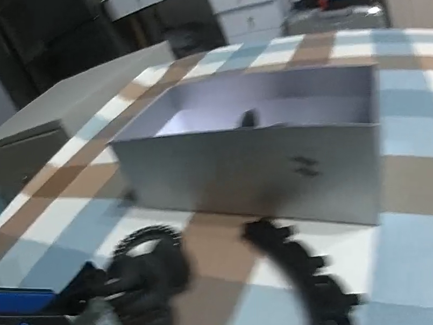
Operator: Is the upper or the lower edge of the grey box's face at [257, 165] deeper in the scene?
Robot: Lower
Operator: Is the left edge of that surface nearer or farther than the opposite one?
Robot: Farther
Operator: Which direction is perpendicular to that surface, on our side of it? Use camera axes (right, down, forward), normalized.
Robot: [-0.40, 0.56, -0.72]
